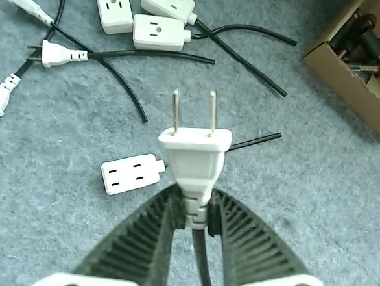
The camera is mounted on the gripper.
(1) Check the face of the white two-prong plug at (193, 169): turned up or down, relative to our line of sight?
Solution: down
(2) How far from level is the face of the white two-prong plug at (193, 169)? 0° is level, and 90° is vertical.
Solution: 42°
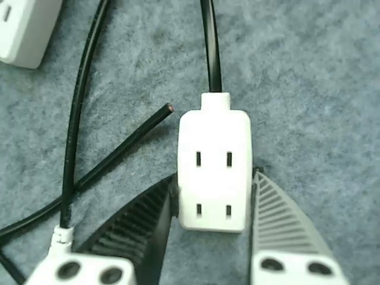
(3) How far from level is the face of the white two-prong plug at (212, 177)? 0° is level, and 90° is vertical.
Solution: 7°
